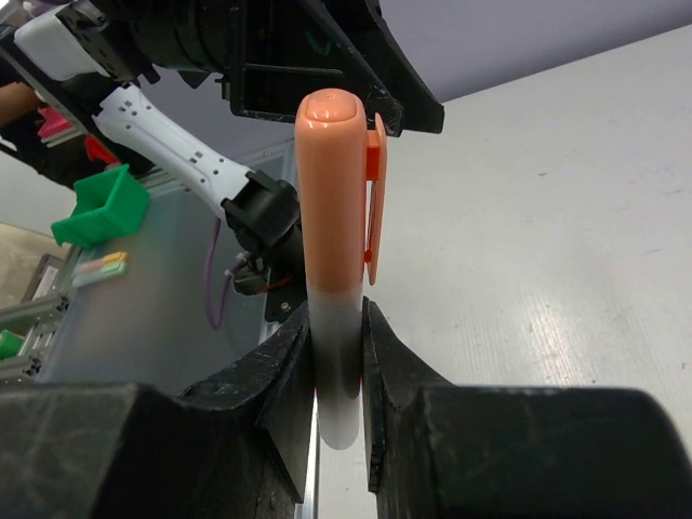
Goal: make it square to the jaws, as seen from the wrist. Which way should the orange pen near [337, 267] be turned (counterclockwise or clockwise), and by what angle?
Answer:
Turn it 2 degrees CCW.
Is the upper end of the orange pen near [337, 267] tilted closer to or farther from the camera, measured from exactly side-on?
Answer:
Closer.
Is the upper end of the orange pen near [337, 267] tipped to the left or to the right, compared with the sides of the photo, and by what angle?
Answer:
1 degree right.
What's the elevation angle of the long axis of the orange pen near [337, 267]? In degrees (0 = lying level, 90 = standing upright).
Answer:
63 degrees.
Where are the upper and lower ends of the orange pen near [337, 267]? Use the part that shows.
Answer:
[340, 89] and [335, 448]
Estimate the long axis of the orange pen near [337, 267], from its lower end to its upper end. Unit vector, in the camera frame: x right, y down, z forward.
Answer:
[0.02, -0.79, -0.61]
